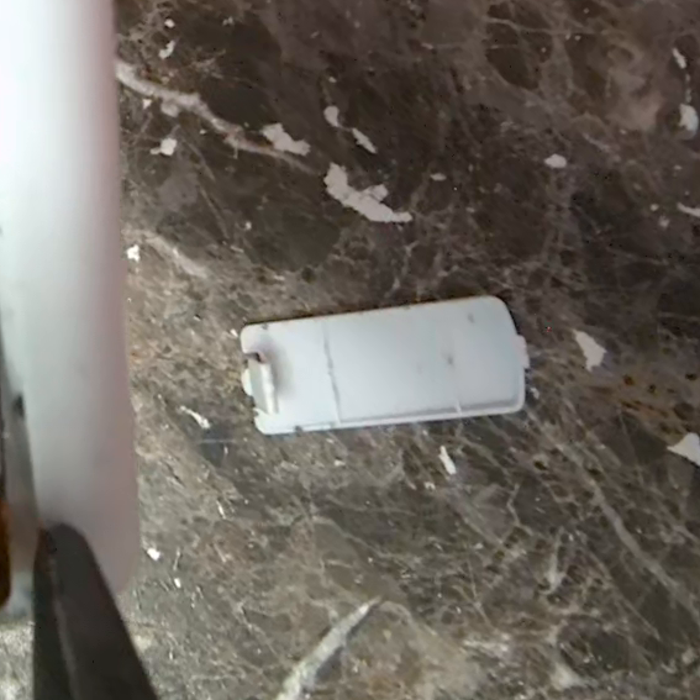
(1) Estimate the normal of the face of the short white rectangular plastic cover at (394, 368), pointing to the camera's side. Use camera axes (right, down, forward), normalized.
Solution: [0.21, 0.24, -0.95]
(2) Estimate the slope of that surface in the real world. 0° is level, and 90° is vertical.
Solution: 2°
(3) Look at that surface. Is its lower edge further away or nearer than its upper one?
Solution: further away
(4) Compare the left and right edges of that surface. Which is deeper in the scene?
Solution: right
